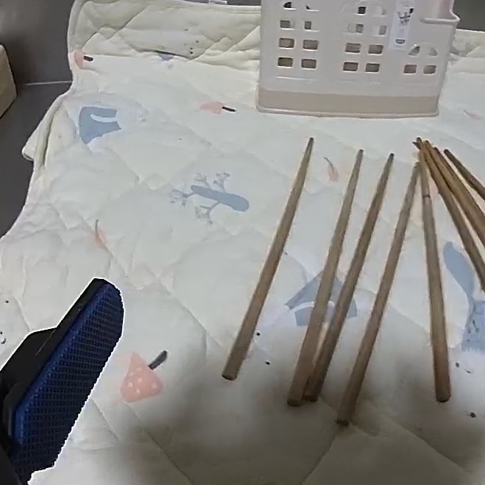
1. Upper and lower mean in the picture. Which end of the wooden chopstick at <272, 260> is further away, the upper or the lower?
The upper end
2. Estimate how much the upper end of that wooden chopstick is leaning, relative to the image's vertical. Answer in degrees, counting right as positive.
20
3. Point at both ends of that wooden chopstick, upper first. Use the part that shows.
<314, 139> and <229, 380>
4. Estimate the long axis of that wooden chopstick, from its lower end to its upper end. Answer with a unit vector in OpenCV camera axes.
x=0.30, y=-0.67, z=0.68
